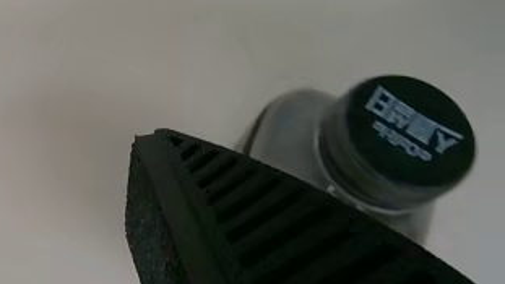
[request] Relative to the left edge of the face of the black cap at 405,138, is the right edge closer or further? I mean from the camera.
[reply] further
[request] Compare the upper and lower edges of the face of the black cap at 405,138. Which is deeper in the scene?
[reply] upper
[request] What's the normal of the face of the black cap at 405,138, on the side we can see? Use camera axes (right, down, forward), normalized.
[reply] [0.30, -0.37, -0.88]
